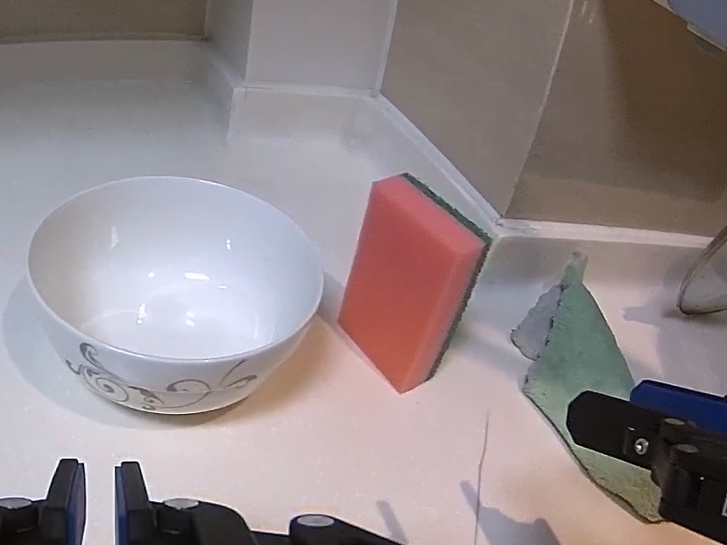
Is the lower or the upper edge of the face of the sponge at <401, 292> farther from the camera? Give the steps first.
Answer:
Normal (right, down, forward): [-0.71, 0.26, -0.65]
Result: The lower edge
